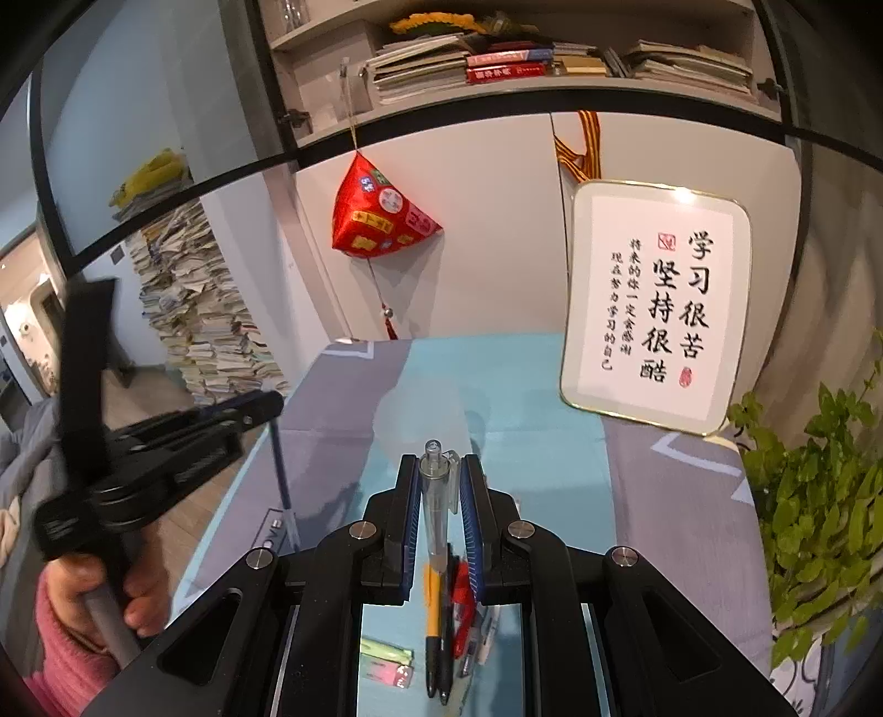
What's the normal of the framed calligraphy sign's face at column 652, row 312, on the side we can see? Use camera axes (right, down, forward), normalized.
[-0.55, 0.21, -0.81]
